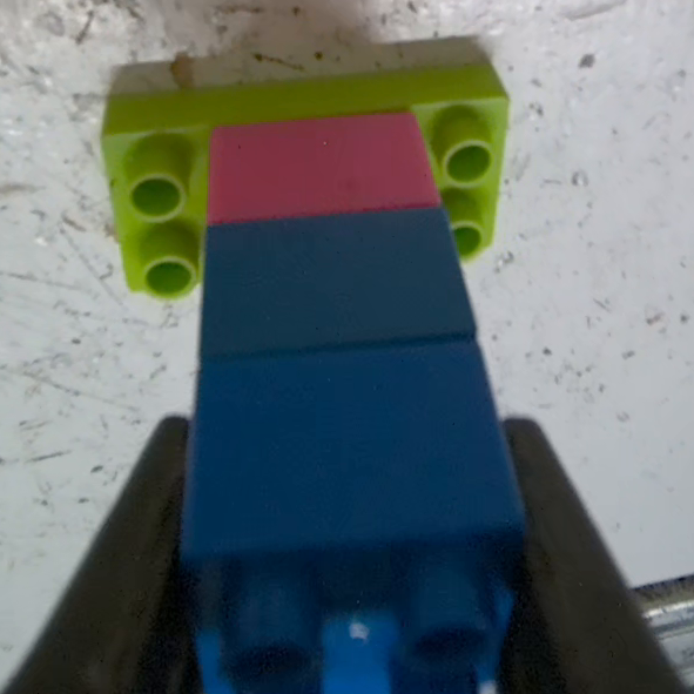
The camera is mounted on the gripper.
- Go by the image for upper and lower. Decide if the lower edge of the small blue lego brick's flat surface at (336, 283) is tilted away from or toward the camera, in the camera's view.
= Toward the camera
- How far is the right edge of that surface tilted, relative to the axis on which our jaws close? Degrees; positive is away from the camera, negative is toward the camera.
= 0
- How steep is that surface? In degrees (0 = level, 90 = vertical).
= 88 degrees
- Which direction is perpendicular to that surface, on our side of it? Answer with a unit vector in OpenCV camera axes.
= [-0.01, -0.64, -0.77]
